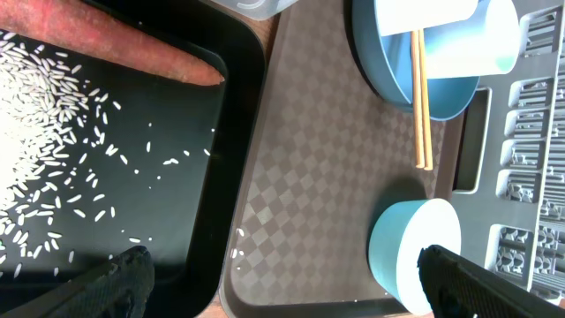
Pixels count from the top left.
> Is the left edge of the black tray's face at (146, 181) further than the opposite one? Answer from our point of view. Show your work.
Normal (right, down, forward): x=0.55, y=0.04, z=-0.84
Result: No.
